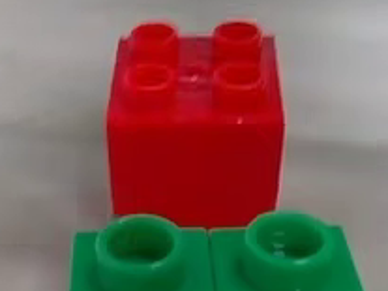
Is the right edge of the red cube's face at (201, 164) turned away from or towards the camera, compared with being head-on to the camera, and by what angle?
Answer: away from the camera by 2°
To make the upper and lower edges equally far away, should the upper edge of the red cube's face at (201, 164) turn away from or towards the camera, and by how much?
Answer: turn it away from the camera by 31°
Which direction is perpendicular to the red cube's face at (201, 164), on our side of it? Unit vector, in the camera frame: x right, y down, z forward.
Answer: (0.02, 0.49, -0.87)
